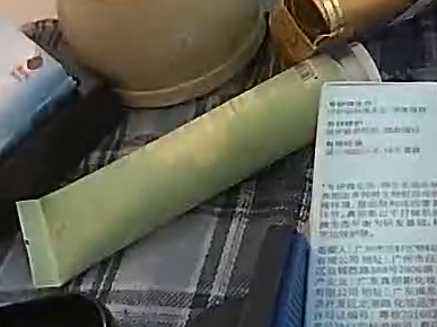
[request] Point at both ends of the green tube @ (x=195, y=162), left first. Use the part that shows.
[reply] (x=23, y=264) and (x=370, y=58)
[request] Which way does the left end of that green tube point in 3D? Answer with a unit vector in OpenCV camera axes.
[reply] x=-0.86, y=0.51, z=0.10
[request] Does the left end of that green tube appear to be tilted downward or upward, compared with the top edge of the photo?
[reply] down
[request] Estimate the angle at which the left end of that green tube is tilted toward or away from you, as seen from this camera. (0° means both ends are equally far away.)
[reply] 8 degrees away
